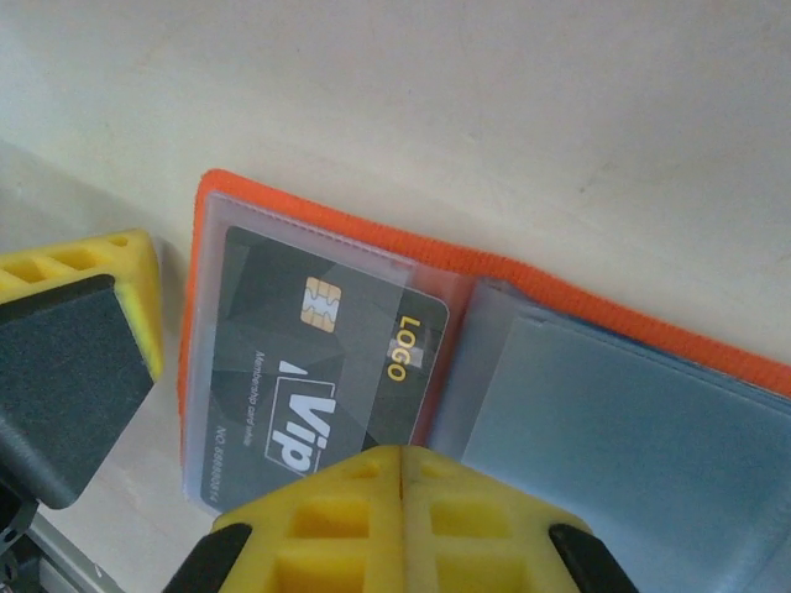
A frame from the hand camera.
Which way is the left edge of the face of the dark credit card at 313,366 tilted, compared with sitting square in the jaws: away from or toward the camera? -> Away.
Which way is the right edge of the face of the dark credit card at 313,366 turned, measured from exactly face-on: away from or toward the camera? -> Toward.
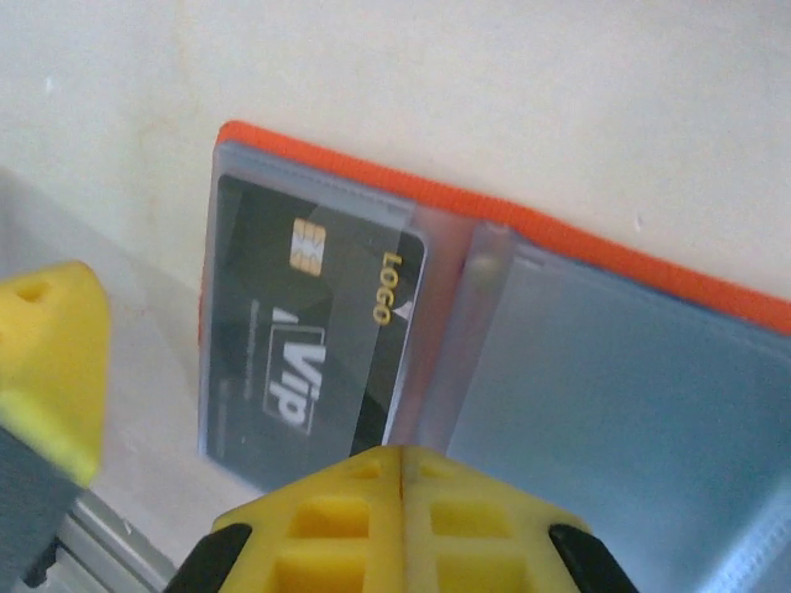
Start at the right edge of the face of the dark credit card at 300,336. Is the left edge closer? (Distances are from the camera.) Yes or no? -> No.
